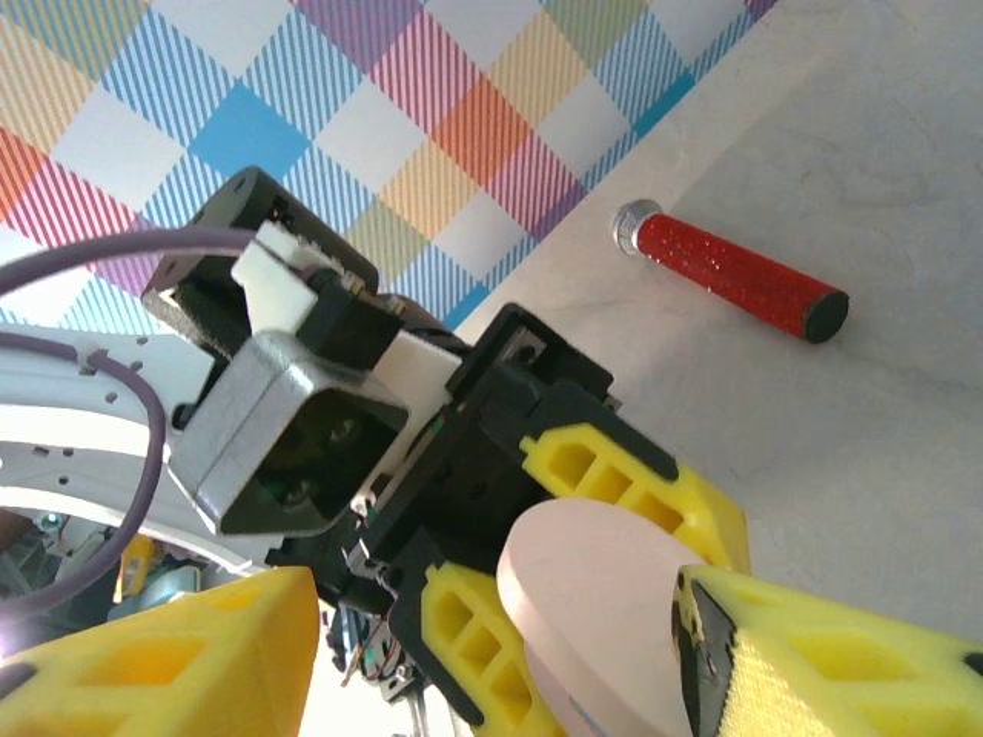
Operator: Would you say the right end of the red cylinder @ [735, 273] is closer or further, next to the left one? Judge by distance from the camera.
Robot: closer
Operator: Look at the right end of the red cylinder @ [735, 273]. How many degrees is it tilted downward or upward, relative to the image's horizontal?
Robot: downward by 27°
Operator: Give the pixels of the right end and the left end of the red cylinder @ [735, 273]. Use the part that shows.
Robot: [840, 327] and [639, 224]
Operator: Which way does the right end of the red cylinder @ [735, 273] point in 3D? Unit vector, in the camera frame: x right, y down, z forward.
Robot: x=0.39, y=0.48, z=-0.79
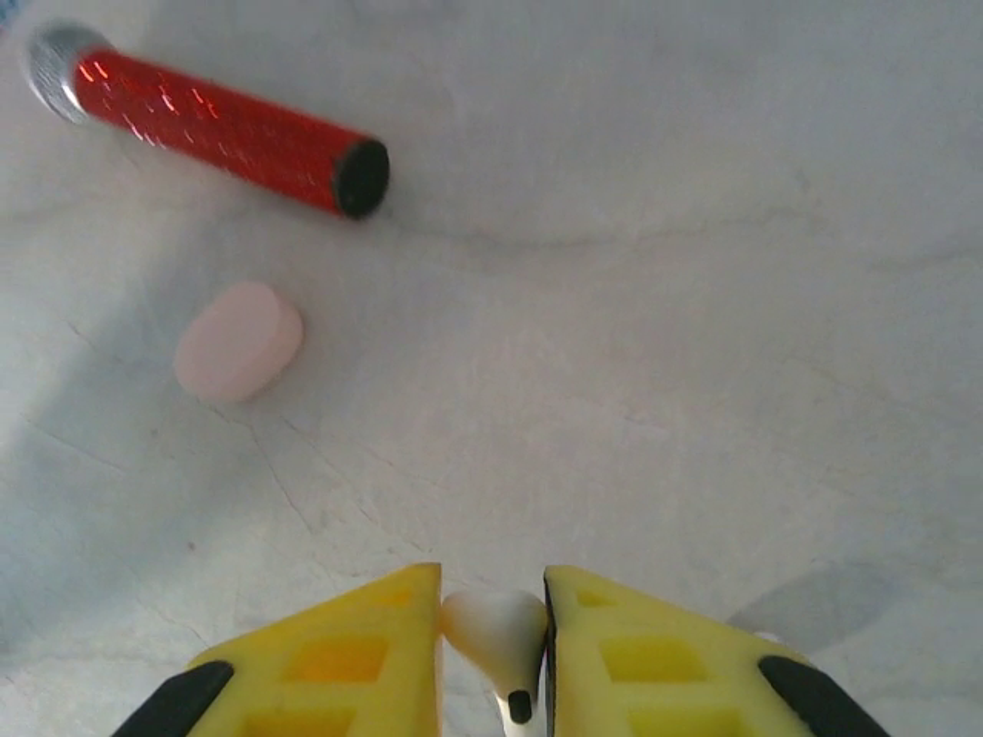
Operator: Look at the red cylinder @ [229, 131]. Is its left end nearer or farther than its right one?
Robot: farther
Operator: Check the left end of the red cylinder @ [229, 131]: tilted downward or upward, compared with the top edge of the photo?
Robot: upward
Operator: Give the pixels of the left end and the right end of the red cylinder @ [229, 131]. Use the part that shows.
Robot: [22, 57] and [388, 188]
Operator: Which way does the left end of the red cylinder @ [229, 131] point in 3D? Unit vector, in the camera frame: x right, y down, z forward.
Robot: x=-0.86, y=-0.39, z=0.32
